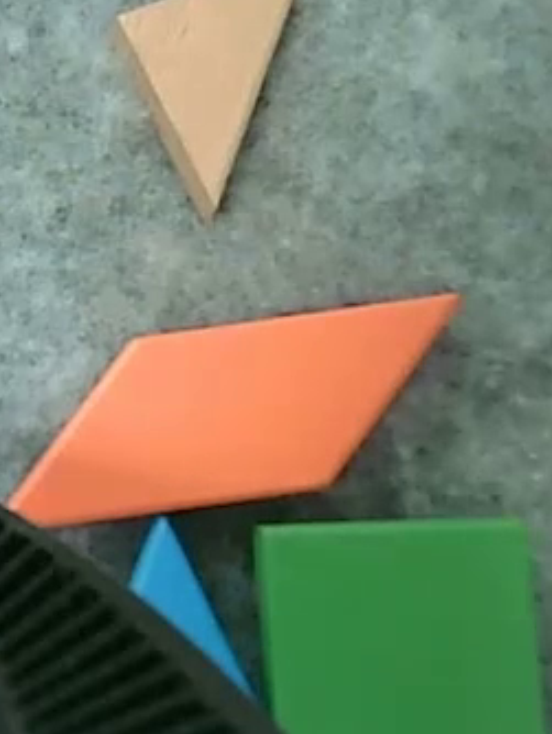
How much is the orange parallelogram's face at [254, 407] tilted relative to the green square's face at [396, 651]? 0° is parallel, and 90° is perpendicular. 4°
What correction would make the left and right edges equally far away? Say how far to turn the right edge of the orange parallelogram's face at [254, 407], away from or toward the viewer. turn it toward the viewer by 9°
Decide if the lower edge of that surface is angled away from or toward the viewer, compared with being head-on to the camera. toward
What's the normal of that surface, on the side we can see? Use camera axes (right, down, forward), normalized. [0.17, -0.24, -0.95]
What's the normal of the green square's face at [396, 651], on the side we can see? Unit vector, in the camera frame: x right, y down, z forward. [0.20, -0.19, -0.96]
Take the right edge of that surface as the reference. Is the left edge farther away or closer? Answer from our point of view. closer
